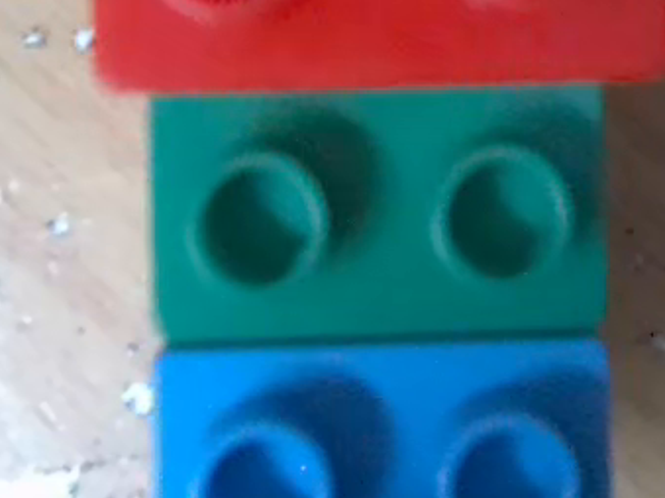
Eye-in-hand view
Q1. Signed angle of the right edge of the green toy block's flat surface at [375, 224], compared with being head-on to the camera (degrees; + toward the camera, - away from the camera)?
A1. -2

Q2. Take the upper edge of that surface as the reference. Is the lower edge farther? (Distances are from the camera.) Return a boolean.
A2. True

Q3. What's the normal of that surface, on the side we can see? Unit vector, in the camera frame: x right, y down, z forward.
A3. [-0.01, 0.19, -0.98]

